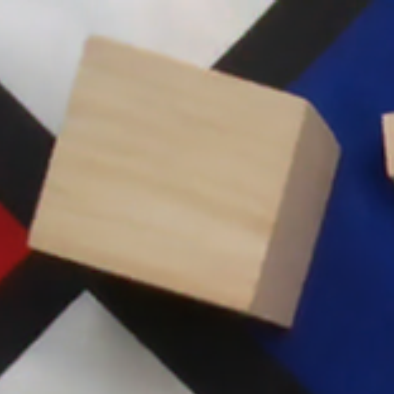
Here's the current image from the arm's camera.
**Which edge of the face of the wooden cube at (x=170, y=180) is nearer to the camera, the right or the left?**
Right

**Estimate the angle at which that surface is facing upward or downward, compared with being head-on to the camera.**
12° up

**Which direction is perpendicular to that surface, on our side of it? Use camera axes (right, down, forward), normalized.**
[-0.26, -0.19, -0.95]

